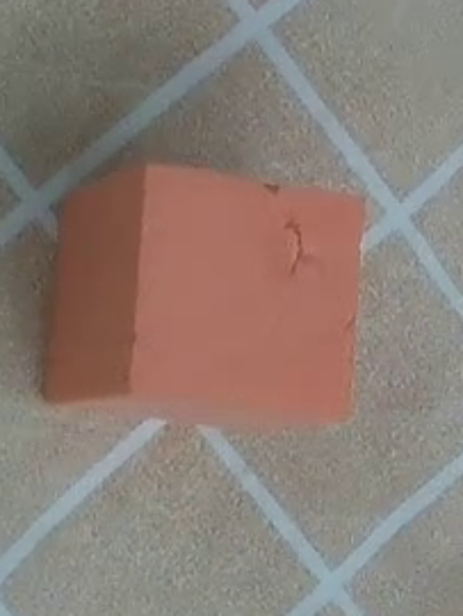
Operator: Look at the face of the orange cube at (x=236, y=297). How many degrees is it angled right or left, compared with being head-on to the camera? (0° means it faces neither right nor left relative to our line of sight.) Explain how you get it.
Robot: Normal (right, down, forward): [0.47, -0.10, -0.88]
Result: right by 28°
